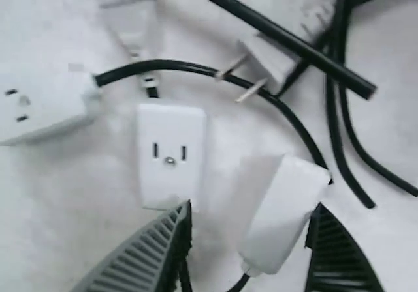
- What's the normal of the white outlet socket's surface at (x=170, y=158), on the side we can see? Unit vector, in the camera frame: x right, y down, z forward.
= x=-0.09, y=0.25, z=-0.97
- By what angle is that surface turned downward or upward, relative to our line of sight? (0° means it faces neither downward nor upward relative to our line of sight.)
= Down by 17 degrees.
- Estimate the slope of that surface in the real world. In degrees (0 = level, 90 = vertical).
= 4 degrees.
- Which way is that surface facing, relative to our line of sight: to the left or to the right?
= Left.
